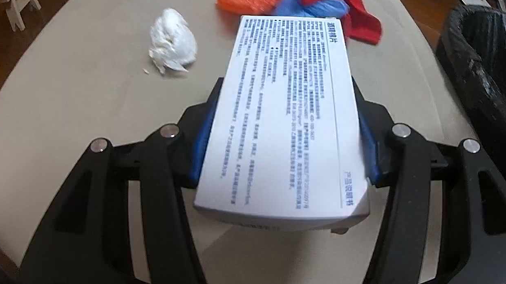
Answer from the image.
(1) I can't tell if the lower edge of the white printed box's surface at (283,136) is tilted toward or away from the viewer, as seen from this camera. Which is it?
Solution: toward the viewer
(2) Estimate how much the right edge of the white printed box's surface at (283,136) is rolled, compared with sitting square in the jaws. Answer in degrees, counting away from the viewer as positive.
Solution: 1
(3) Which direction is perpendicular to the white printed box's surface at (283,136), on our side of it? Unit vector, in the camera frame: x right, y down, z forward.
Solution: x=-0.07, y=-0.46, z=-0.88
